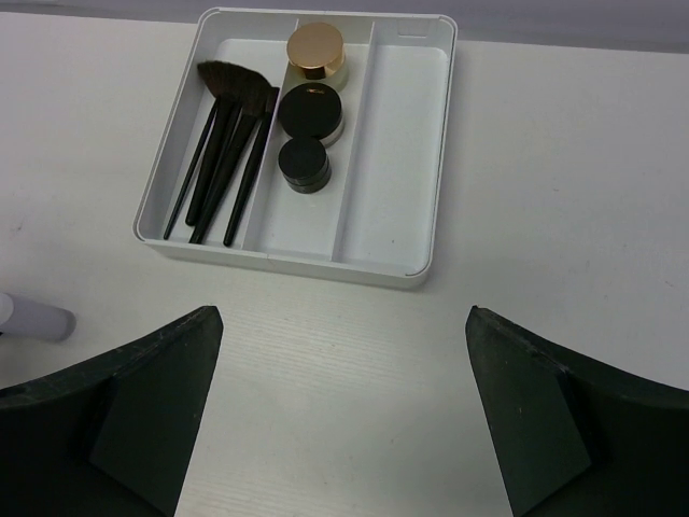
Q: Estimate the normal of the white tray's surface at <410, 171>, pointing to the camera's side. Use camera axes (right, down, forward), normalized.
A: (-0.09, -0.30, -0.95)
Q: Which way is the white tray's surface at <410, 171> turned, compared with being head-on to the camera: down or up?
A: up
